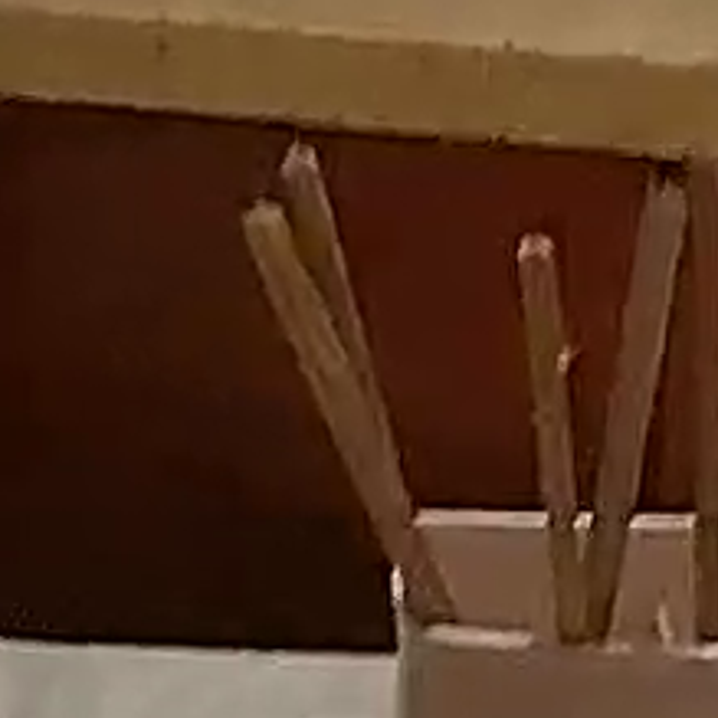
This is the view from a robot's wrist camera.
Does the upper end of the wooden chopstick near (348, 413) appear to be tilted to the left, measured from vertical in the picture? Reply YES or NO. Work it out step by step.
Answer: Ends: upper (257, 202); lower (442, 623)
Result: YES
